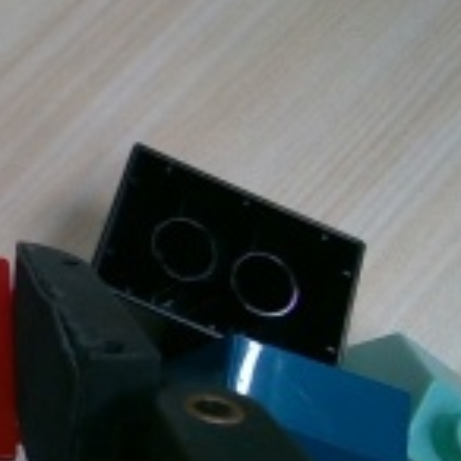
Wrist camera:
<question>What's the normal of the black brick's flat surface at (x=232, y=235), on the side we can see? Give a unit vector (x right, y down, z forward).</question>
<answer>(0.47, -0.34, -0.81)</answer>
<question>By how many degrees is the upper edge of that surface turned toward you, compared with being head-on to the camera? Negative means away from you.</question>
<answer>-23</answer>
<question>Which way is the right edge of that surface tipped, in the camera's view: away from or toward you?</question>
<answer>away</answer>
